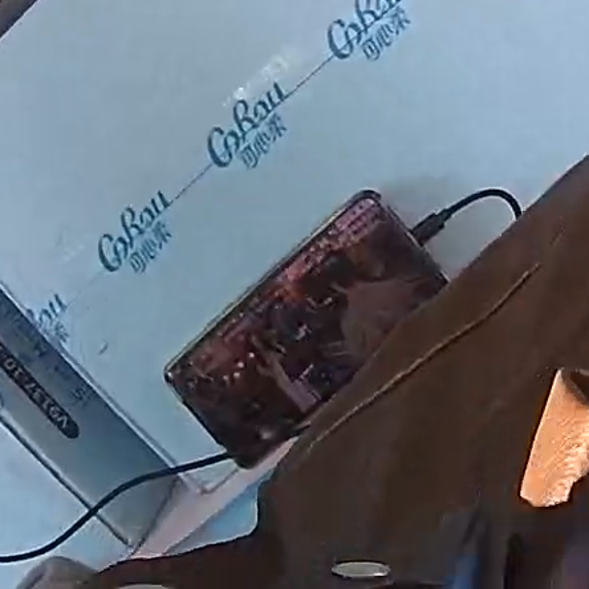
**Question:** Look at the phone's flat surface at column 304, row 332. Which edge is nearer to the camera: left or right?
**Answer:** The right edge

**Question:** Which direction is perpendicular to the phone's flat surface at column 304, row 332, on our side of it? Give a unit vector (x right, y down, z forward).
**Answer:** (-0.26, 0.15, -0.95)

